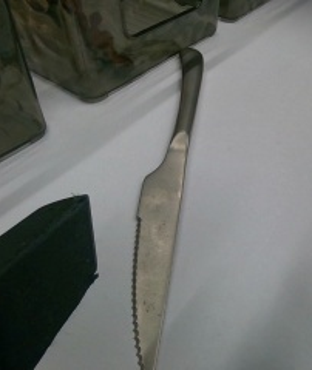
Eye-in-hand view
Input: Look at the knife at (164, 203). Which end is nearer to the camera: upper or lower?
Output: lower
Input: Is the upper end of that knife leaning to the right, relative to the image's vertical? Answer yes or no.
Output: yes
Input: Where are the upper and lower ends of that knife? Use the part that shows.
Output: (198, 50) and (129, 368)
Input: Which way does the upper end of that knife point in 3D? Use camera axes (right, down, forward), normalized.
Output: [0.19, -0.76, 0.62]
